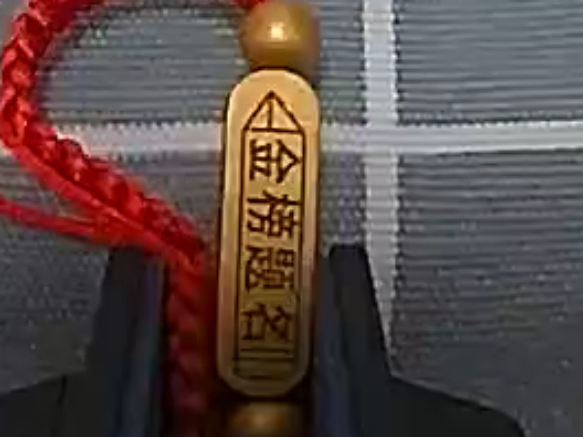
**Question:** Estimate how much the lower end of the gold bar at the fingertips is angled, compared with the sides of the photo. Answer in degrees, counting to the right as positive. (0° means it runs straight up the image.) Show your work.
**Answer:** Ends: lower (260,396); upper (274,70)
Result: -2

